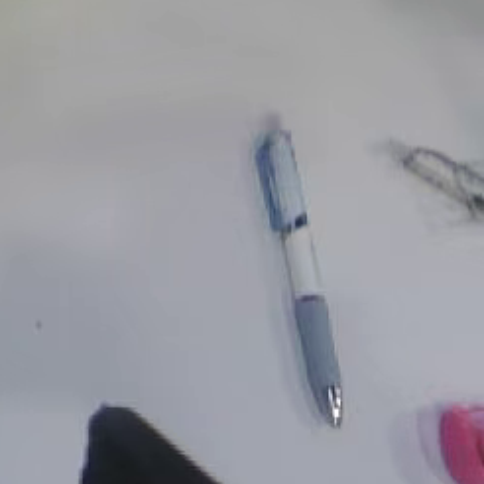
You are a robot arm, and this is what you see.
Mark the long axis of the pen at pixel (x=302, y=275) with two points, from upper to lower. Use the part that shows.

(x=269, y=131) and (x=337, y=426)

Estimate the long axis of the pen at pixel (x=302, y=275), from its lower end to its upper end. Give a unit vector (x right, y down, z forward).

[-0.16, -0.90, 0.39]

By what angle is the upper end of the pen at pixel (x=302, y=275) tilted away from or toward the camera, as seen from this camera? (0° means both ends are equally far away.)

away from the camera by 21 degrees

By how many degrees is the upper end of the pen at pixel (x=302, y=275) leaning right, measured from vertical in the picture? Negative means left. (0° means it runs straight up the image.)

-13

